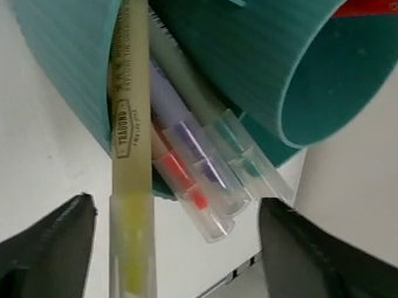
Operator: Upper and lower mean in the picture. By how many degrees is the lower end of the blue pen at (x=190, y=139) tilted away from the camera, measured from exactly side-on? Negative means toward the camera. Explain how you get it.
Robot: Ends: lower (x=237, y=213); upper (x=142, y=65)
Axis, upper to lower (right, down, forward): x=0.54, y=0.84, z=0.04
Result: 1
